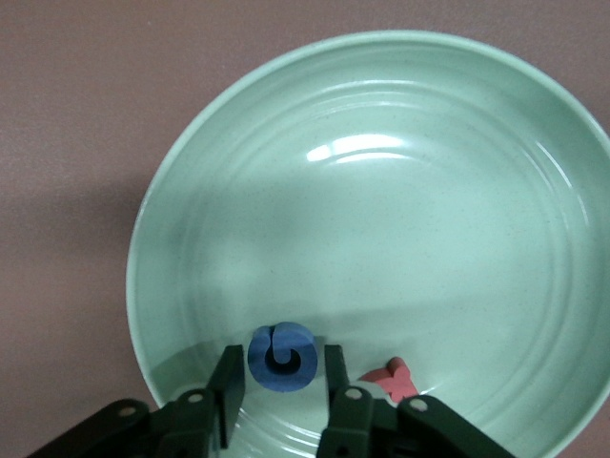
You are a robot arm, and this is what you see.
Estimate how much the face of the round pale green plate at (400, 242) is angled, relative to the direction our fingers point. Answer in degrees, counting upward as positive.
-5

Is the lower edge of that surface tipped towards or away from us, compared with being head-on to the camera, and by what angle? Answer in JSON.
{"direction": "away", "degrees": 14}

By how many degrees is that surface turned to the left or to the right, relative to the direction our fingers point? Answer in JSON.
{"direction": "left", "degrees": 1}

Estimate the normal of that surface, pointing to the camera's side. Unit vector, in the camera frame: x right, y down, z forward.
x=-0.01, y=0.19, z=-0.98

